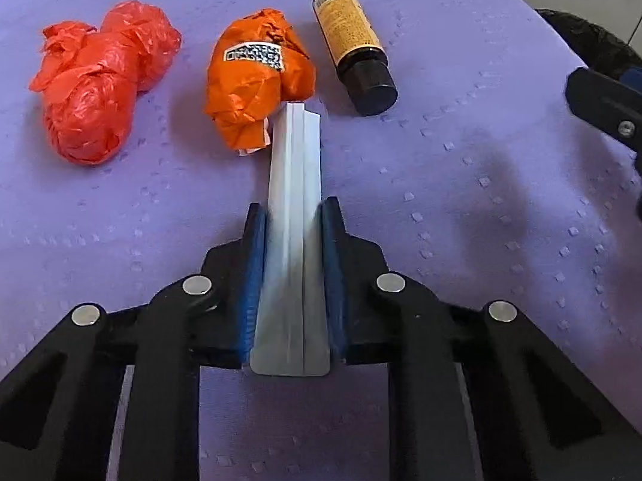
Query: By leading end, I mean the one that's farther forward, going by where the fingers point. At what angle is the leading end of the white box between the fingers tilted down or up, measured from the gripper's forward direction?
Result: up by 38 degrees
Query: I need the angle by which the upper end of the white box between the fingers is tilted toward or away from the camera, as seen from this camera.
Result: away from the camera by 21 degrees
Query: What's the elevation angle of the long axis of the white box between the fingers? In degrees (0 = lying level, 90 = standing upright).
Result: 2 degrees
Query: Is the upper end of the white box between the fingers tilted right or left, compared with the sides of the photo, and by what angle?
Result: right by 1 degree
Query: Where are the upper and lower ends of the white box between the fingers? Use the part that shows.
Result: (295, 103) and (291, 376)
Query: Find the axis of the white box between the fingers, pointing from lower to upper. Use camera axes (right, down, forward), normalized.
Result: x=-0.02, y=-0.95, z=0.31
